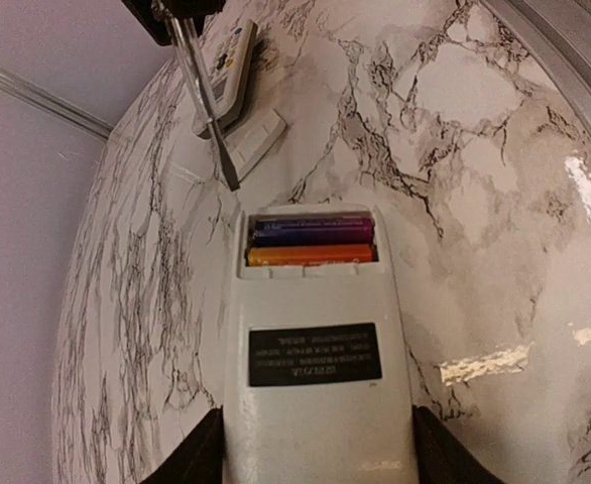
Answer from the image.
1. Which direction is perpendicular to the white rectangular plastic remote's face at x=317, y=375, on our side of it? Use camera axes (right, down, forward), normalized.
[-0.06, -0.58, -0.81]
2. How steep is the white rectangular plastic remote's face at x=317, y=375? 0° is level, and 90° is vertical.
39 degrees
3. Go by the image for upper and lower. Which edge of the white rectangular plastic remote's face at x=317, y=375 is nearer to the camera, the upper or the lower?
lower
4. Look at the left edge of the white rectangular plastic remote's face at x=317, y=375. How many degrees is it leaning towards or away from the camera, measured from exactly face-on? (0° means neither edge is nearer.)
0 degrees
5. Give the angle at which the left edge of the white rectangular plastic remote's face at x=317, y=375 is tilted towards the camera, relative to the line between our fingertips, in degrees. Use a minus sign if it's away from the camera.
1
